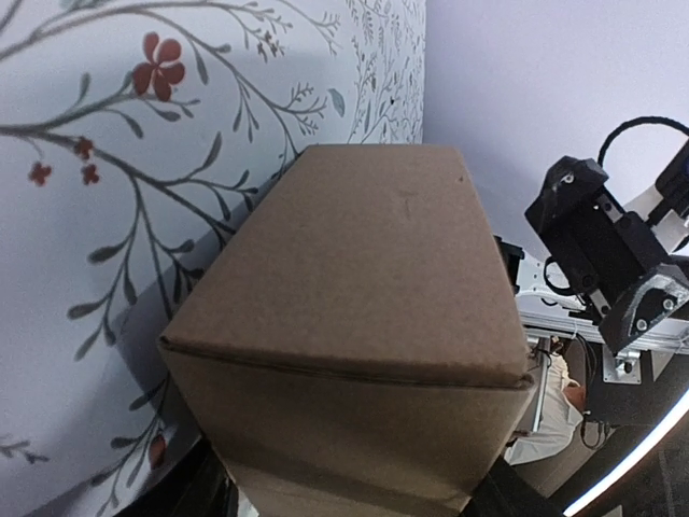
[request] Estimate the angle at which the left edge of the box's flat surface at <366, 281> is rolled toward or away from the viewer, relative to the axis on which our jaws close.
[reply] 2° away
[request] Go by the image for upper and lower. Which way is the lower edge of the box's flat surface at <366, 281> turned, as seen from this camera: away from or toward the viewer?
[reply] toward
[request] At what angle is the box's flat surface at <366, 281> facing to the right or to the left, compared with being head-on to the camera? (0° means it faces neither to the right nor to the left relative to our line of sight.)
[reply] 0°
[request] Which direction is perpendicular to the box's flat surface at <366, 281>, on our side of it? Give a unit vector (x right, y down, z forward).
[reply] [-0.04, -0.82, -0.57]
